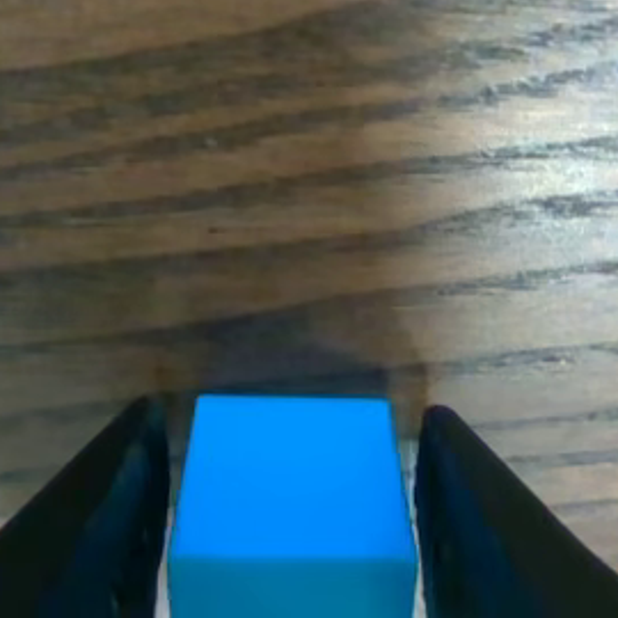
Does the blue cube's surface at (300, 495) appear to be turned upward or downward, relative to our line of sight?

up

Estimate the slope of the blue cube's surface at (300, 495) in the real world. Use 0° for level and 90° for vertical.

86°

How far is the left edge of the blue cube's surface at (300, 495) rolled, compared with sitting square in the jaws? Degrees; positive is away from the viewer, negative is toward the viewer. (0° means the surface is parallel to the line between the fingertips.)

0

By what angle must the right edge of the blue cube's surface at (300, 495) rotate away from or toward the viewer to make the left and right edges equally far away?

turn it toward the viewer by 3°

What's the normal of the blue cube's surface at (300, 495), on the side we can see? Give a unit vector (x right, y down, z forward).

[0.04, -0.83, -0.55]

